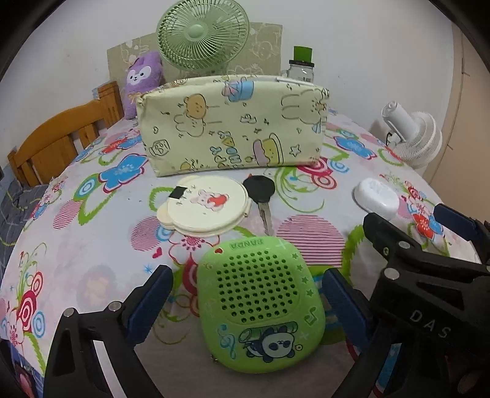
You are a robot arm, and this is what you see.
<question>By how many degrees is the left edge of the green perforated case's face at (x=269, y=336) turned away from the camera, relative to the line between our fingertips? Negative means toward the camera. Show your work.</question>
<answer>Normal (right, down, forward): (0.00, -0.75, -0.66)
Line between the fingertips: (1.00, 0.01, 0.00)
Result: 0</answer>
